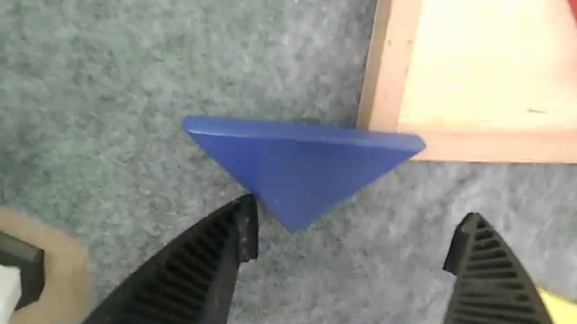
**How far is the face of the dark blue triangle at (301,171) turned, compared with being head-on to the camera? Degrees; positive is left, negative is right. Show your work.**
Normal (right, down, forward): [0.02, 0.54, -0.84]
Result: -3

